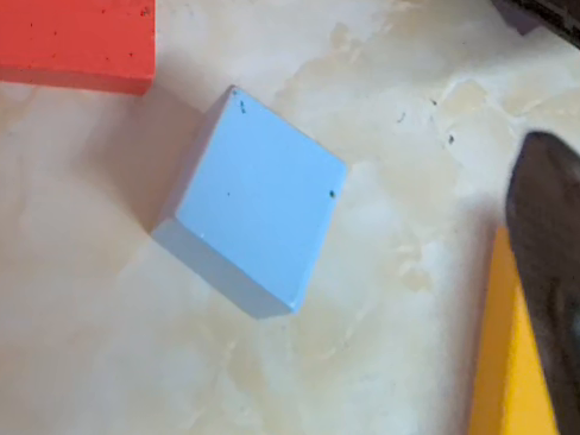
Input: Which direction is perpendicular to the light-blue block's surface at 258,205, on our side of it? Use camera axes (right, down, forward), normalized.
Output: x=0.29, y=-0.11, z=-0.95
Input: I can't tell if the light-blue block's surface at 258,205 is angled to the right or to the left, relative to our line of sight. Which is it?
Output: right
